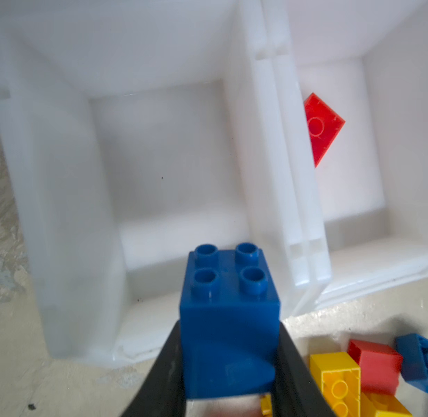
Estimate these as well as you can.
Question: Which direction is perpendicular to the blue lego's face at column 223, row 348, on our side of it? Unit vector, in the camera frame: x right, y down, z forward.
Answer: (-0.08, 0.25, -0.97)

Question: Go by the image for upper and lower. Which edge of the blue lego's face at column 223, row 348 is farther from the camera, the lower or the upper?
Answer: Lower.

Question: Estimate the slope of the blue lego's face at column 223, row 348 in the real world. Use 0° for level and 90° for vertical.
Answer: 13 deg.

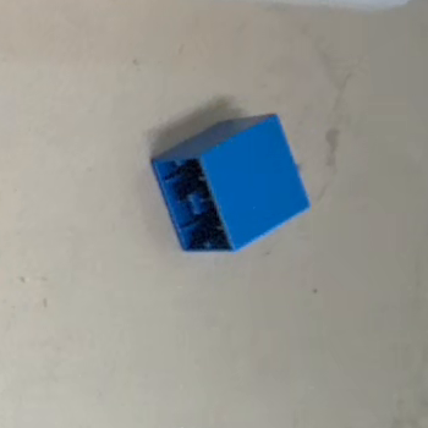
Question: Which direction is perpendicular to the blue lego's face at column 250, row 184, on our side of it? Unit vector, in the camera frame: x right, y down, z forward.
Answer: (0.82, -0.09, -0.57)

